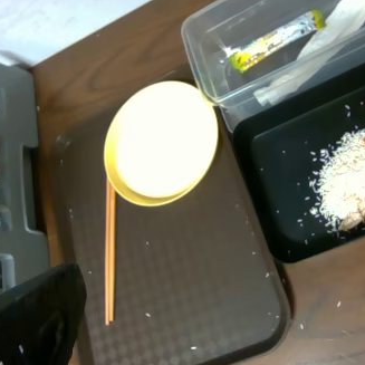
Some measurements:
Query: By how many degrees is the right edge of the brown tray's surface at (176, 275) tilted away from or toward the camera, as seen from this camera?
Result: 30° toward
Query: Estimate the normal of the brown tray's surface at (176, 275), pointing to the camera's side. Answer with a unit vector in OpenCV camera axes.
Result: (-0.49, -0.20, -0.85)
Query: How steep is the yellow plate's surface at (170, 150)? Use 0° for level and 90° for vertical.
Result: 1°
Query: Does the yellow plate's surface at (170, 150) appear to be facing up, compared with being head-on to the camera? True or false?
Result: true
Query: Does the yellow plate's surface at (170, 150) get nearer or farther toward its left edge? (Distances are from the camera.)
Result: farther
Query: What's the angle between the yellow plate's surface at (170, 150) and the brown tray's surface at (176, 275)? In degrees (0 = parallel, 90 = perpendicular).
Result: 1°
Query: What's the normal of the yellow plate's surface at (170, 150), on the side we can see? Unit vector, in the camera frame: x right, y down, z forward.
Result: (-0.50, -0.18, -0.85)
